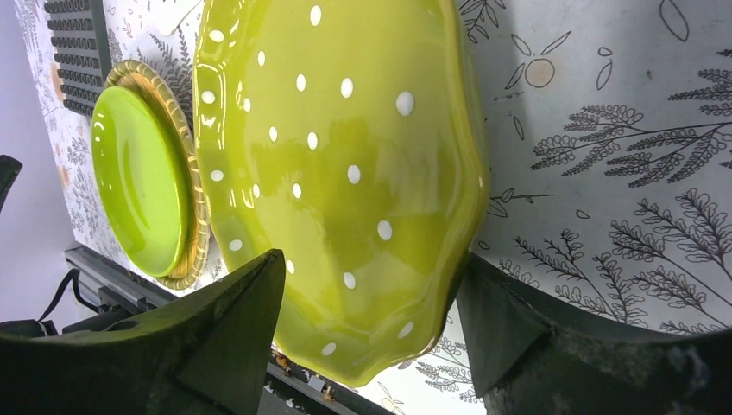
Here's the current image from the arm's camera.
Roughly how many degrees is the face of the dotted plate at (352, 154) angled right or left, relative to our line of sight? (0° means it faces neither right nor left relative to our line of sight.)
43° left.
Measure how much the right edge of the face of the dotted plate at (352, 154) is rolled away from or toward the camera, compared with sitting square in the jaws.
40° toward.
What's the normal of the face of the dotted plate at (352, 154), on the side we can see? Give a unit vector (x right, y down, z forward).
x=-0.65, y=0.14, z=-0.75
